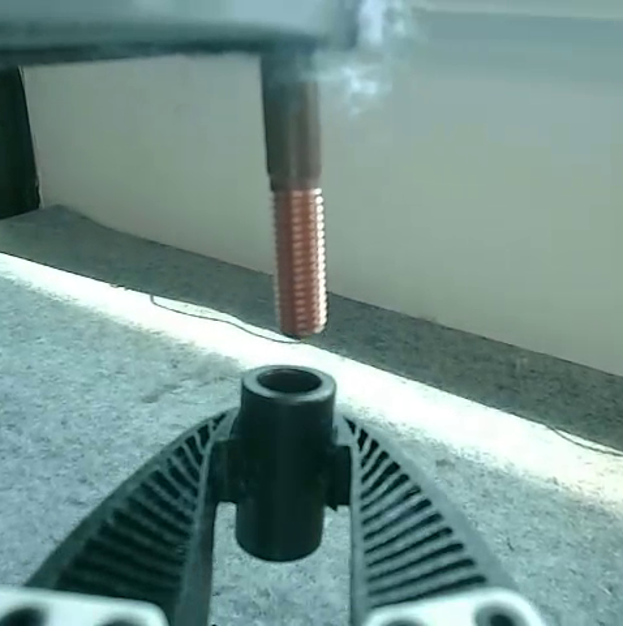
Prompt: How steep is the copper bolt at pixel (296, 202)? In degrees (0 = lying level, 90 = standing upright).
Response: 71°.

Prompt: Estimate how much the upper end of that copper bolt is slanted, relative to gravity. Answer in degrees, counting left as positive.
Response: 5

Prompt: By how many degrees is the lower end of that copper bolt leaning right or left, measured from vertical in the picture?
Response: Right by 2°.

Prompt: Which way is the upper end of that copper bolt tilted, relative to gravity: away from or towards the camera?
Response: Away.

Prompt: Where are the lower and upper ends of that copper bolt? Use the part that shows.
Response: (302, 337) and (290, 53)

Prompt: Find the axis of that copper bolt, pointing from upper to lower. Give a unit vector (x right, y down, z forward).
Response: [0.04, 0.99, 0.14]

